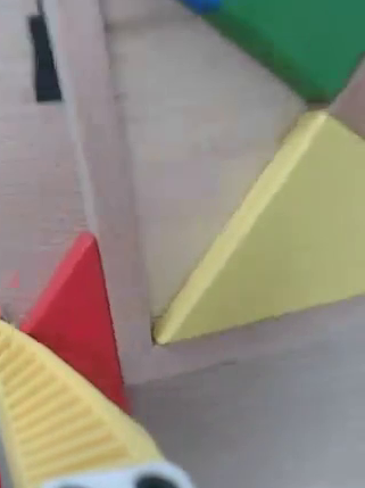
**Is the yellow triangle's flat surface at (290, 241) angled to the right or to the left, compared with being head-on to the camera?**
Right

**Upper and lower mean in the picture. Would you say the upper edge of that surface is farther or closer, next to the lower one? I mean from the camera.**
Closer

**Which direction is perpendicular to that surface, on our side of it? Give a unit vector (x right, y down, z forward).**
x=0.42, y=0.30, z=-0.85

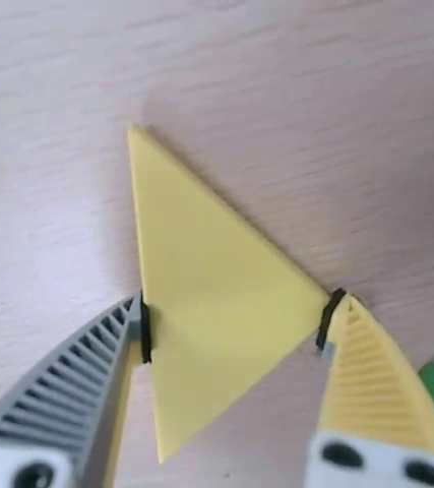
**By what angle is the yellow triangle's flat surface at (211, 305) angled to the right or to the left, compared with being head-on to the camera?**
Right by 3°

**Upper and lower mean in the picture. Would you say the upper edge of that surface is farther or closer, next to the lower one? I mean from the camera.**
Closer

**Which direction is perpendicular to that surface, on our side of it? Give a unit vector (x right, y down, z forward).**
x=0.06, y=0.41, z=-0.91

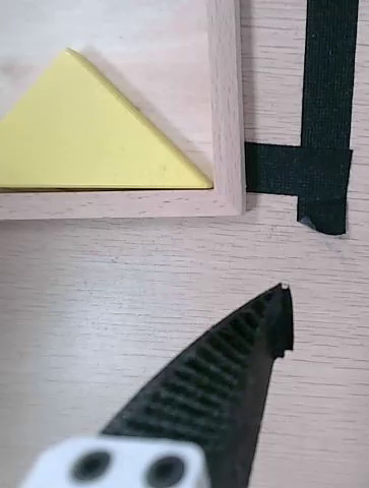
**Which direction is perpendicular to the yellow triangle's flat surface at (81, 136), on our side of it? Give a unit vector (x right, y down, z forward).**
x=-0.28, y=0.18, z=-0.94

